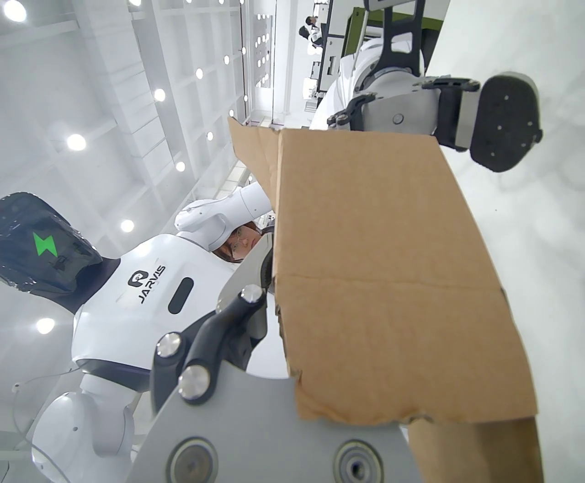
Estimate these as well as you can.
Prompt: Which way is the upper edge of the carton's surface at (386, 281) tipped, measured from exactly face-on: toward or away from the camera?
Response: Away.

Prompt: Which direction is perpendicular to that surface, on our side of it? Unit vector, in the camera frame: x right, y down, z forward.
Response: (0.02, -0.53, -0.85)

